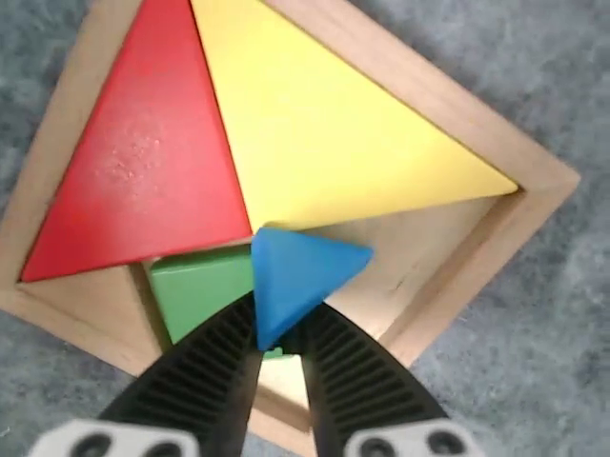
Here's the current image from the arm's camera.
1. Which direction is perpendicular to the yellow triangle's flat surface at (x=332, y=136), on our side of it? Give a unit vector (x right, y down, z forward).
[-0.08, 0.39, -0.92]
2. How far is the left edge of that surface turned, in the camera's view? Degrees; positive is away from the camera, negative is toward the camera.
1
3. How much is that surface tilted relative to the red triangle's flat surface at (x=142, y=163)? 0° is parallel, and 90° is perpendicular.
4 degrees
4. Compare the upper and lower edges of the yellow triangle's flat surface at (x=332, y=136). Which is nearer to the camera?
The upper edge
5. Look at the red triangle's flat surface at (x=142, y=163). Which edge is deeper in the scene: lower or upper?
The lower edge
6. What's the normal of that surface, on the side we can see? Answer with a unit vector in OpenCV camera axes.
[-0.02, 0.36, -0.93]
